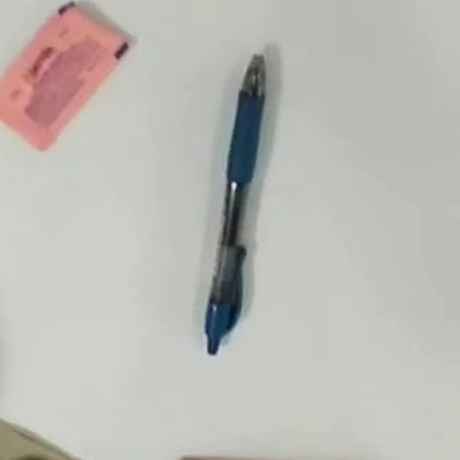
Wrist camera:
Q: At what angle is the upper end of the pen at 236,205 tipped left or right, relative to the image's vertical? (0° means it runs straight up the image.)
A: Right by 7°.
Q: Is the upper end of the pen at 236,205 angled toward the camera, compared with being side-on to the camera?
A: Yep.
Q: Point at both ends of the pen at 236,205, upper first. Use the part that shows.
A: 254,54 and 217,355
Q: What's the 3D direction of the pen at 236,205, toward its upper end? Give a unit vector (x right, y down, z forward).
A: x=0.11, y=-0.90, z=-0.42
